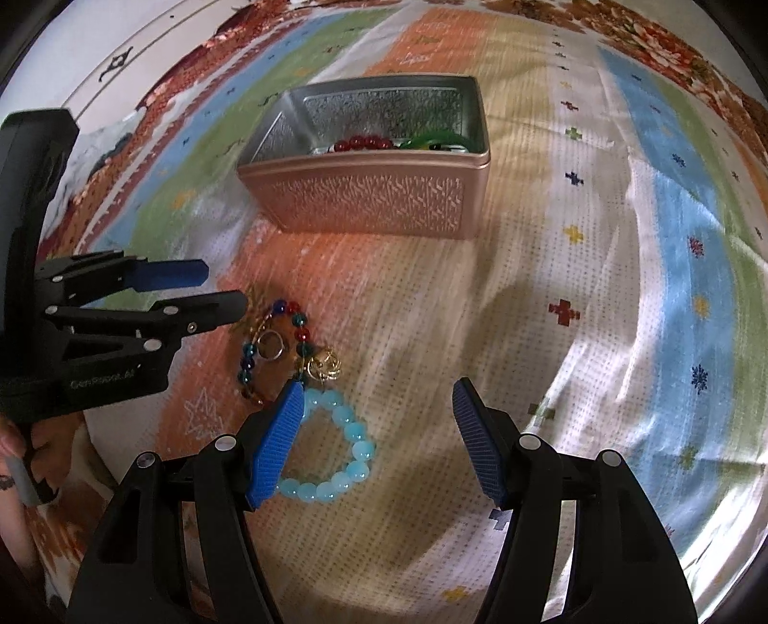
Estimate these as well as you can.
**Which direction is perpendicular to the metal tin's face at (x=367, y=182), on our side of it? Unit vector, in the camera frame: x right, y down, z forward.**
(-0.15, 0.94, -0.32)

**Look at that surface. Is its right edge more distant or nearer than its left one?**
nearer

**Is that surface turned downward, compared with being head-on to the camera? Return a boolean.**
true

